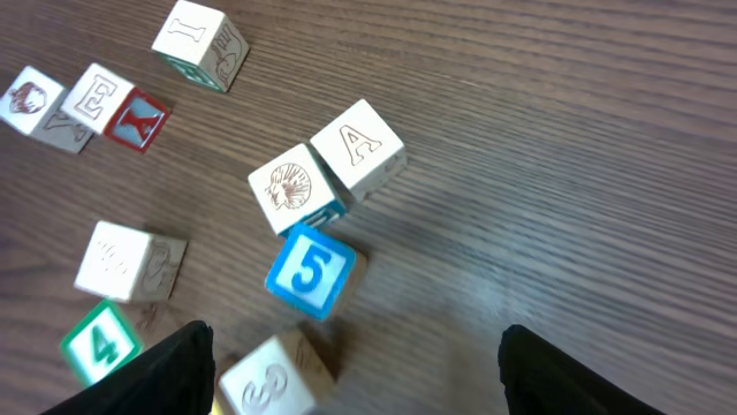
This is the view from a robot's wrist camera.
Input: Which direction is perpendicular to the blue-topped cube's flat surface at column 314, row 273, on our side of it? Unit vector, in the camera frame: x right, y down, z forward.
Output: x=-0.13, y=-0.21, z=-0.97
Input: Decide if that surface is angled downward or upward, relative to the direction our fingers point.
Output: Upward.
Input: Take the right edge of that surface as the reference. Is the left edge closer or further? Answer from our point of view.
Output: Further.
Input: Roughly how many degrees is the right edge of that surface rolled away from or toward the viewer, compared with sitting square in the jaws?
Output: Toward the viewer by 8°.
